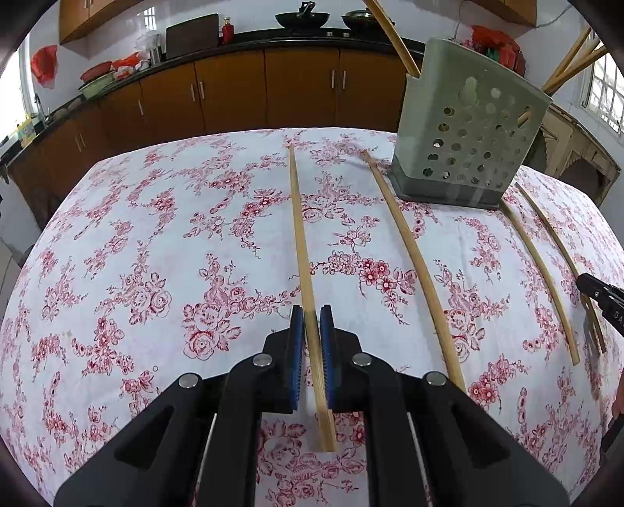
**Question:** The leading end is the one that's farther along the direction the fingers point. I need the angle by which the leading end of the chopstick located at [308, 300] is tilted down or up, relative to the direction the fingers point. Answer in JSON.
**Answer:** {"direction": "up", "degrees": 35}

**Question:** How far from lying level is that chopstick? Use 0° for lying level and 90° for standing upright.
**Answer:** 1 deg

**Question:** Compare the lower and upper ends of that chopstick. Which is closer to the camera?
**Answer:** Lower

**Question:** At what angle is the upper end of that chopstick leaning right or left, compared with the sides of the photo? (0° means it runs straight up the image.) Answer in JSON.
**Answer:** {"direction": "left", "degrees": 7}

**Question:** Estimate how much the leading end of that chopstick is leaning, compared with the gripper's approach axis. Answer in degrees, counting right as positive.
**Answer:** -8

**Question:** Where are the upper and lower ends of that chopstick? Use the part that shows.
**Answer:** [289, 144] and [328, 452]

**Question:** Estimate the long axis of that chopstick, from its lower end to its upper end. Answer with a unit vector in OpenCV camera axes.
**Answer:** x=-0.12, y=-0.77, z=0.63

